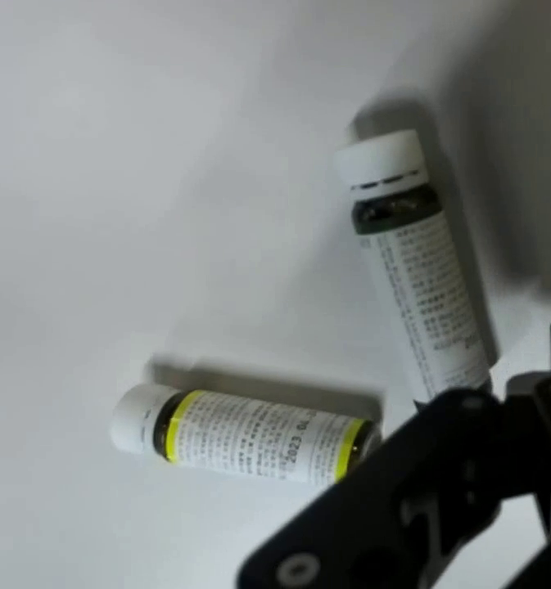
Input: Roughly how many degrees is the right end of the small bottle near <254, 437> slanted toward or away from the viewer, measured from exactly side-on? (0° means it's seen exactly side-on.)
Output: toward by 26°
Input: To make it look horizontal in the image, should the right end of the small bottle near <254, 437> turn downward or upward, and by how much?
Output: turn it up by 11°
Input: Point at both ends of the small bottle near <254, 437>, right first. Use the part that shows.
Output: <375, 460> and <114, 411>
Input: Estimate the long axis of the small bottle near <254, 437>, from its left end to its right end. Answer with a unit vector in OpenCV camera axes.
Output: (0.88, 0.17, -0.44)
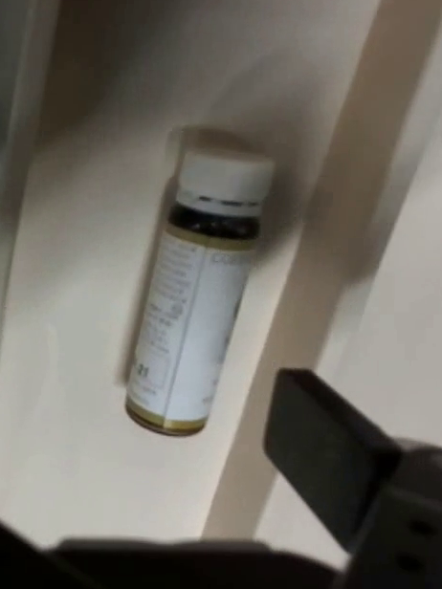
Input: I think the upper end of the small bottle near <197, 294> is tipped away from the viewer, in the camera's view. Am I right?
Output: no
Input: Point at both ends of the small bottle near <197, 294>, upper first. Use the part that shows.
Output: <234, 150> and <160, 432>
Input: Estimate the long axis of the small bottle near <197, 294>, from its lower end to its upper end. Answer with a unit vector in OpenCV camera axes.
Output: (0.23, -0.93, -0.29)
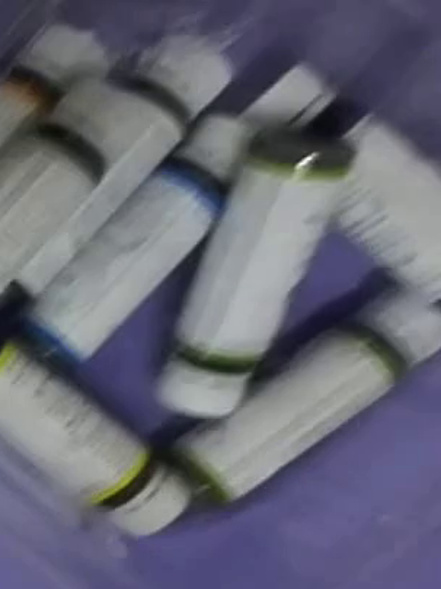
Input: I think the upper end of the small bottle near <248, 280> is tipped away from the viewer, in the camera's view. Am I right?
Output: no
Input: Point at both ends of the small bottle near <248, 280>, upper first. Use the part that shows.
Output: <307, 131> and <194, 417>
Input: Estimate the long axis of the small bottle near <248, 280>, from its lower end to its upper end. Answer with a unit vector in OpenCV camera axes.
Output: (0.26, -0.92, -0.29)
